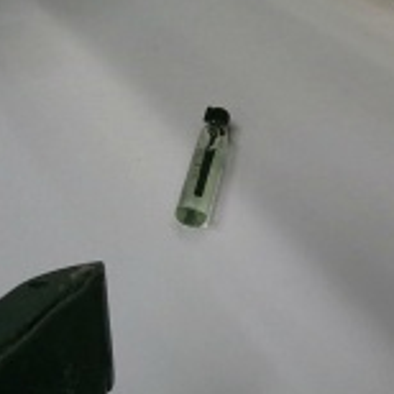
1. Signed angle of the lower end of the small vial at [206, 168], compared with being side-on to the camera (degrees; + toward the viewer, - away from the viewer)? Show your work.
Ends: lower [190, 227]; upper [223, 109]
Axis, upper to lower (right, down, forward): (-0.21, 0.75, -0.63)
Result: 43
